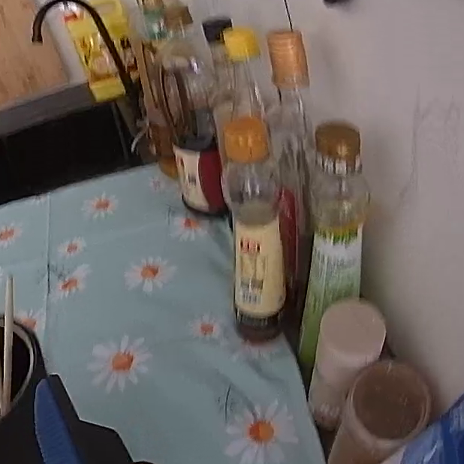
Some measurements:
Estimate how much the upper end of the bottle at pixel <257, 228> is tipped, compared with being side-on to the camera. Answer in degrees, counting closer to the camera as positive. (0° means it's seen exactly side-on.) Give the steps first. Ends: upper <243, 115>; lower <258, 341>
Axis, lower to upper (right, down, forward): x=-0.08, y=-0.86, z=-0.51
Result: 32
